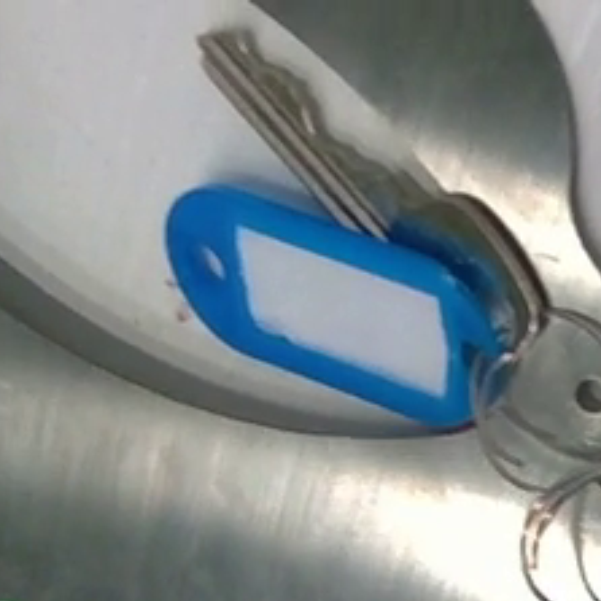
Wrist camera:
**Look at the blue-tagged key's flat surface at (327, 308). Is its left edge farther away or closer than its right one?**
Farther away

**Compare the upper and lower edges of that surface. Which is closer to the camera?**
The upper edge

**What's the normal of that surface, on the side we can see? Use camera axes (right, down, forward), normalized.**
x=-0.62, y=0.28, z=-0.73

